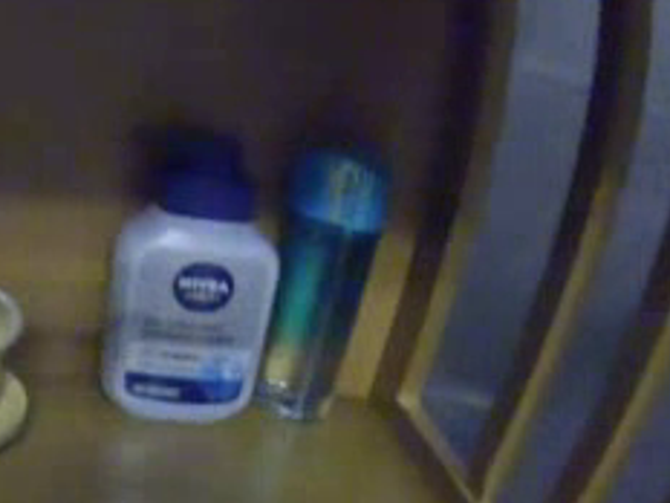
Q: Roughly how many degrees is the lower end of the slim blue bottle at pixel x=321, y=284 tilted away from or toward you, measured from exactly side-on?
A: 24° away from me
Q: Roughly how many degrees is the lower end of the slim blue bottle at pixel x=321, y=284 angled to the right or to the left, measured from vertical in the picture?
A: 12° to the left
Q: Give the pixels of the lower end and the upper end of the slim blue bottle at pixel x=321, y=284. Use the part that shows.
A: x=289, y=419 and x=345, y=150
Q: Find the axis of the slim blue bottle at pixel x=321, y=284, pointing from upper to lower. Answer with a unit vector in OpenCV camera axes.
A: x=-0.21, y=0.91, z=0.36
